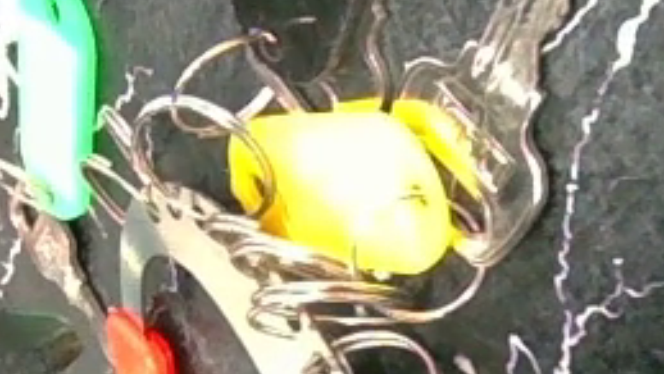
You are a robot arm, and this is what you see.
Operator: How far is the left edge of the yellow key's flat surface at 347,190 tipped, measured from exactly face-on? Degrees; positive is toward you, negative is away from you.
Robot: -49
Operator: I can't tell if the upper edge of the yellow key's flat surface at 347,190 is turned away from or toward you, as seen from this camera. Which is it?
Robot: toward
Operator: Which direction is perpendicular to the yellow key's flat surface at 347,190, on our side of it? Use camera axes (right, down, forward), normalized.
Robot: [-0.74, 0.23, -0.63]
